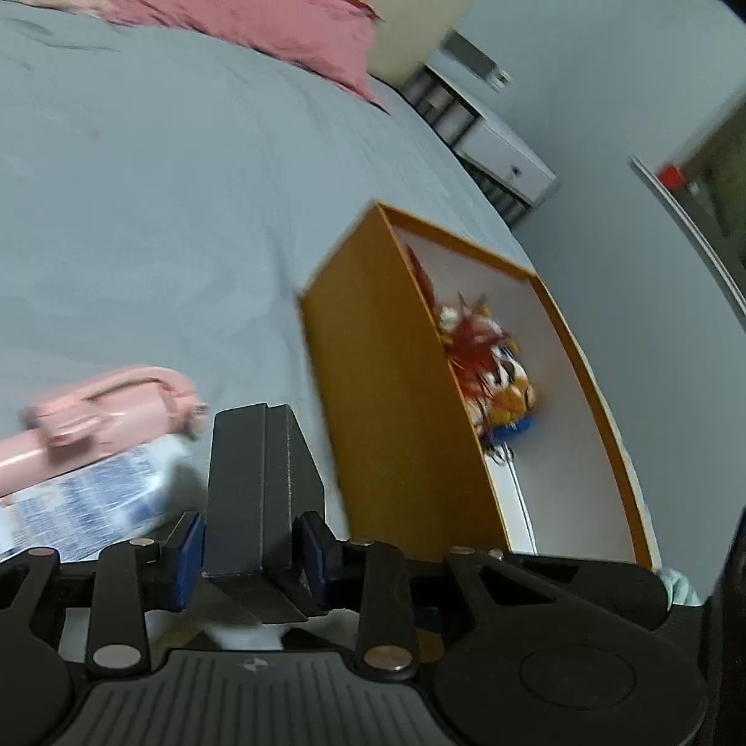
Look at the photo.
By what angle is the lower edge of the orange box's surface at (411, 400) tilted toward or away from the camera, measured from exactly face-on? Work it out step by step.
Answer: Normal (right, down, forward): [-0.76, -0.11, -0.65]
Result: Toward by 6 deg
